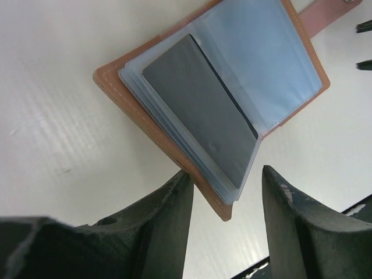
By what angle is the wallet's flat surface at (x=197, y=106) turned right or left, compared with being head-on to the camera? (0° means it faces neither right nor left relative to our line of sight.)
30 deg right

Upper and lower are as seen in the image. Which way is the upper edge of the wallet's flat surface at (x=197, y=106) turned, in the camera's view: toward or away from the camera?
away

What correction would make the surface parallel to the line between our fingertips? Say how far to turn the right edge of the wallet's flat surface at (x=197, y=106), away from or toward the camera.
turn it 37 deg toward the camera

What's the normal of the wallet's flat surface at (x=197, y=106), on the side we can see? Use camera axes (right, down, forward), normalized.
(0.45, -0.09, -0.89)

